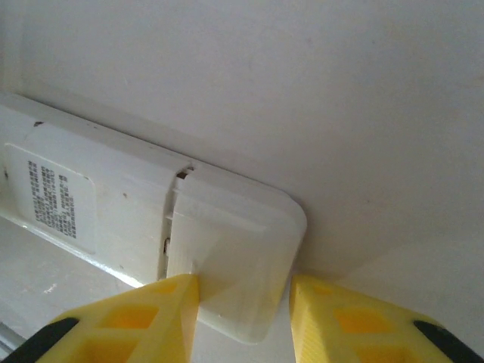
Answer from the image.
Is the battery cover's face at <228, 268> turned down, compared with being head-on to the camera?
Yes.
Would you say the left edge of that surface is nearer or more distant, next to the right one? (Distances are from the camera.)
More distant.
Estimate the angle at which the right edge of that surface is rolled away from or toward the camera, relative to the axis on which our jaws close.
14° toward the camera.
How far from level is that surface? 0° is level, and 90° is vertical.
10°.
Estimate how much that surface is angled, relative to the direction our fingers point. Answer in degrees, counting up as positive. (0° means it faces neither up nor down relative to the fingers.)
3
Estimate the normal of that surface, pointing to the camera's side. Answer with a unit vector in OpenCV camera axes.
[-0.24, 0.39, -0.89]
